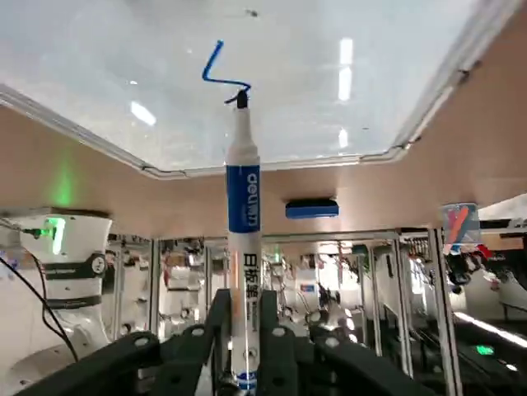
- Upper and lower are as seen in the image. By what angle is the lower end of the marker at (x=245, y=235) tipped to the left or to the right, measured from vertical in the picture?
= To the right by 1 degree.
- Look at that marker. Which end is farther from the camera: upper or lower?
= The lower end.
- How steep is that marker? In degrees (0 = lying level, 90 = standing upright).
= 70 degrees.
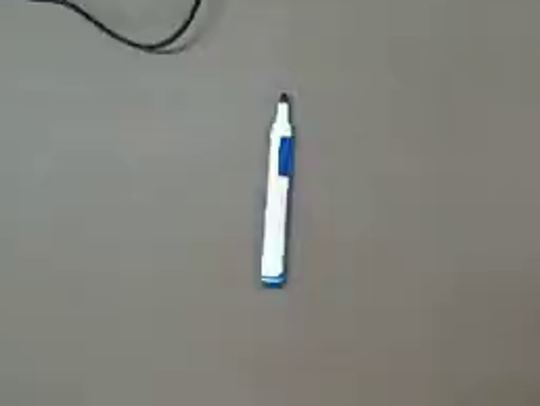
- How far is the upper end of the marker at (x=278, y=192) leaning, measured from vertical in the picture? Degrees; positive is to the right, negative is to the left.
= 4
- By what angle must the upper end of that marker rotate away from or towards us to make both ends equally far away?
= Turn it towards us by 1 degree.
